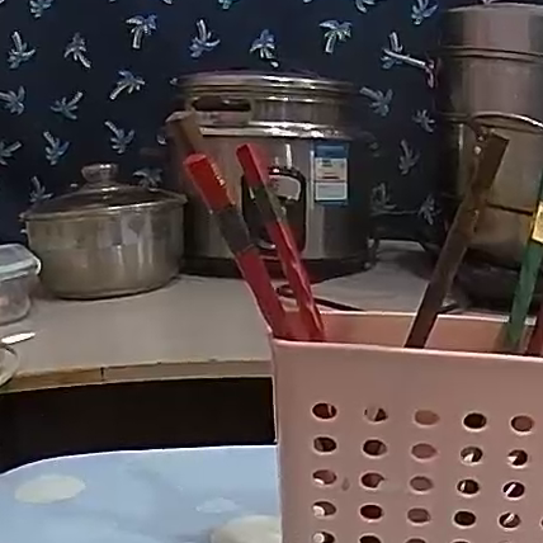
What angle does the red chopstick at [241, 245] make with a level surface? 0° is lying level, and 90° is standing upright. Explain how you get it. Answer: Ends: lower [287, 341]; upper [192, 152]
Axis, upper to lower (right, down, forward): (0.36, 0.84, 0.42)
Up: (-0.03, -0.98, -0.19)
Result: 66 deg
